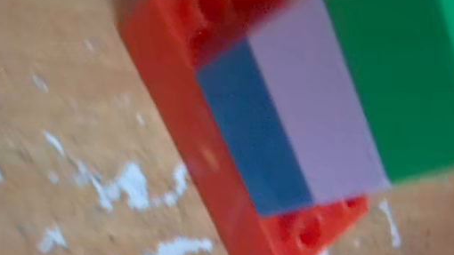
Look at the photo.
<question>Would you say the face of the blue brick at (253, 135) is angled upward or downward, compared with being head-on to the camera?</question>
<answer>Down</answer>
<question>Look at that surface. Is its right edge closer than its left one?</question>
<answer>Yes</answer>
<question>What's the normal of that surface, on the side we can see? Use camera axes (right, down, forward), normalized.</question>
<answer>[-0.69, 0.40, -0.60]</answer>
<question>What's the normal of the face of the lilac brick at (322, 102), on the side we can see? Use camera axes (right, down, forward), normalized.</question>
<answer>[-0.70, 0.41, -0.58]</answer>
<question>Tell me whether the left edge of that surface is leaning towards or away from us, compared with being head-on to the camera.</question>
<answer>Away</answer>
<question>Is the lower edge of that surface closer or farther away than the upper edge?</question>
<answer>Farther away</answer>
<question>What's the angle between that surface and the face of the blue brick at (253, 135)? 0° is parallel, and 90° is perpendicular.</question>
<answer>1°</answer>
